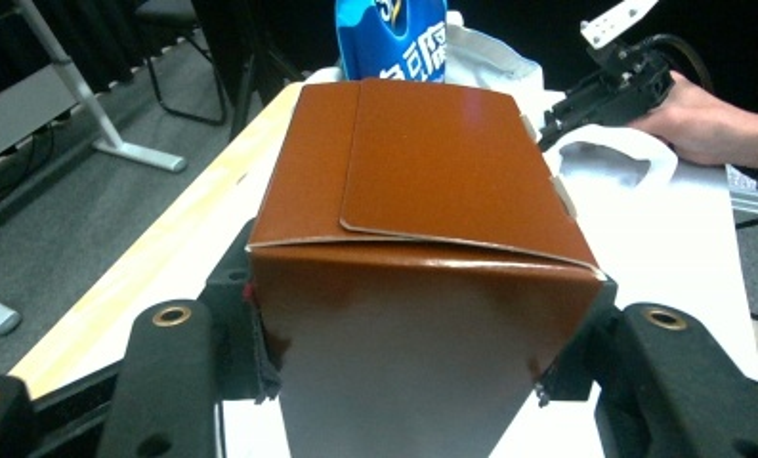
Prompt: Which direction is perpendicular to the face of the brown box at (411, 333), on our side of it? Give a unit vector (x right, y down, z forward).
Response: (0.00, 0.62, -0.78)

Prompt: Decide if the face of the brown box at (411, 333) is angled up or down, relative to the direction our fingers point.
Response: Down.

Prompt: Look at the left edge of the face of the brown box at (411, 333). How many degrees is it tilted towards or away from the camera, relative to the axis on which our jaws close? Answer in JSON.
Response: {"direction": "away", "degrees": 3}

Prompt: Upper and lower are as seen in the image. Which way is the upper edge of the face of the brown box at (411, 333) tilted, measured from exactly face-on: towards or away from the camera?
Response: Towards.

